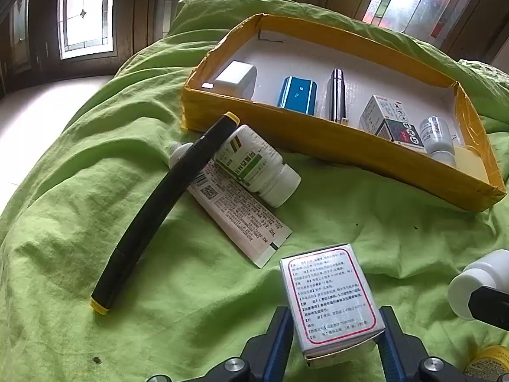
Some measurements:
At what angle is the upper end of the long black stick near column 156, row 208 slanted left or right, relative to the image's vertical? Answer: 35 degrees right
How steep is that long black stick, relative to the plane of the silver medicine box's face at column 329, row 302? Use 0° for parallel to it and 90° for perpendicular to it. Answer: 9 degrees
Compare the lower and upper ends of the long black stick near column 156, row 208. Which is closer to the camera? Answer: Lower
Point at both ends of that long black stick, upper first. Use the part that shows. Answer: column 234, row 116 and column 98, row 312
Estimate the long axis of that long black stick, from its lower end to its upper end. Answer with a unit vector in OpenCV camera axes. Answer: x=0.53, y=-0.75, z=0.39
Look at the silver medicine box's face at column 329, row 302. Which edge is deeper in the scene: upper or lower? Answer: Upper
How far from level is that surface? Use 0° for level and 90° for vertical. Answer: 12 degrees
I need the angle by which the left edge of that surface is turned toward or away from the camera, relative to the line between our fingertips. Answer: 4 degrees toward
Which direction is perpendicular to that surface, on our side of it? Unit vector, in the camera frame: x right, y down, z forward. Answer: x=-0.14, y=-0.69, z=-0.71
